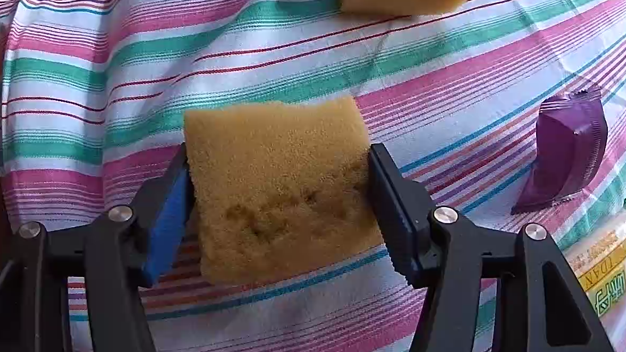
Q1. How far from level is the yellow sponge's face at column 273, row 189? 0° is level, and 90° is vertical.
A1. 10 deg

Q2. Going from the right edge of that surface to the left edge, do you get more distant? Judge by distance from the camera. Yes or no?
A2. no

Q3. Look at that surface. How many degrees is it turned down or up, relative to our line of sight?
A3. up by 5 deg

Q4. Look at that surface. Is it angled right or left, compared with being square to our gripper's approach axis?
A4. right

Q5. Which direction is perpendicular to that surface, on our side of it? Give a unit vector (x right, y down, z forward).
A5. (0.26, -0.14, -0.96)

